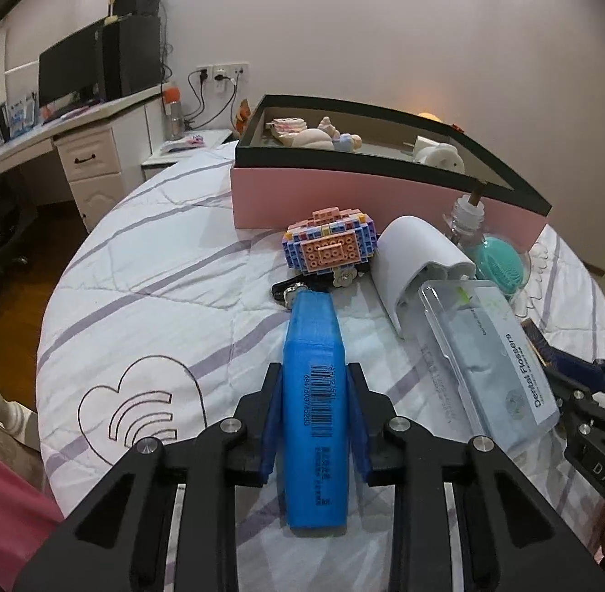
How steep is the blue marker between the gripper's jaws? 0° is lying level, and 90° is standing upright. 7°
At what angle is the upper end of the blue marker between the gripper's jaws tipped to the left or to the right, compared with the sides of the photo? 0°
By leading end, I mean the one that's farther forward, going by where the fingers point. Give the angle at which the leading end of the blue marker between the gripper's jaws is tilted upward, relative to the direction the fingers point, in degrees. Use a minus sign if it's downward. 41
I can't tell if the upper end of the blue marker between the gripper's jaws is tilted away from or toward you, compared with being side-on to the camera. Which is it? away
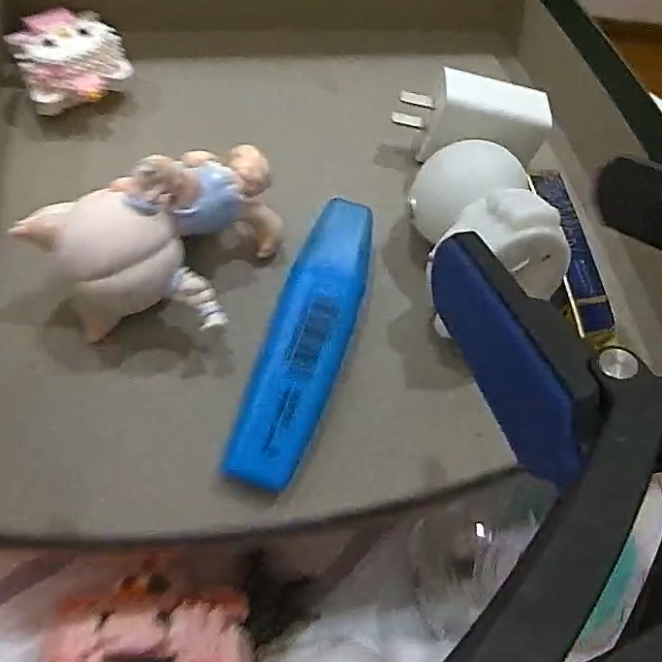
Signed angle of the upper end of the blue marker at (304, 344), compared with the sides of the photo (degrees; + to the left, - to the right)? -19
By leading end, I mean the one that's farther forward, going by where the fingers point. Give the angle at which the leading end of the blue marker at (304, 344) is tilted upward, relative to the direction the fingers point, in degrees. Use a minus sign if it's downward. 32
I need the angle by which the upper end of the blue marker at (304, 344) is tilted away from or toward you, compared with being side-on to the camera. 20° away
